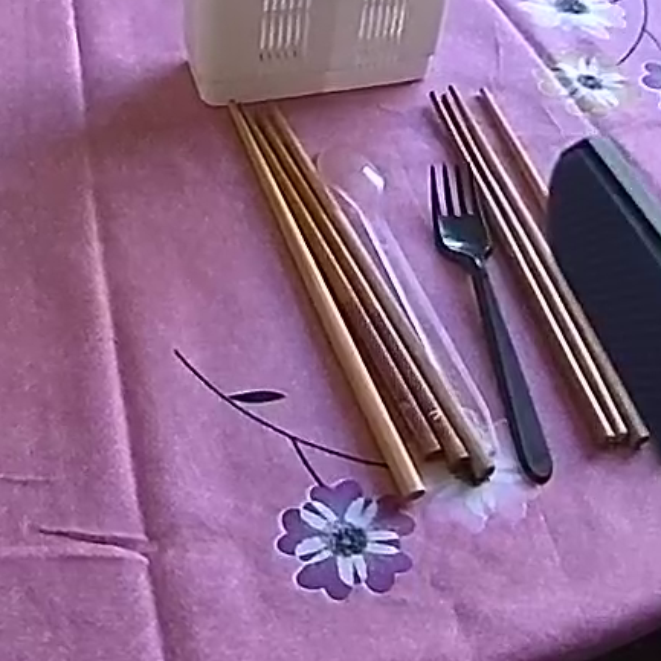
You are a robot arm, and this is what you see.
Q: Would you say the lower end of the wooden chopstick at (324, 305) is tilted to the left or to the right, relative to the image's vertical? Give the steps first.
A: Ends: lower (413, 498); upper (234, 109)
Result: Right
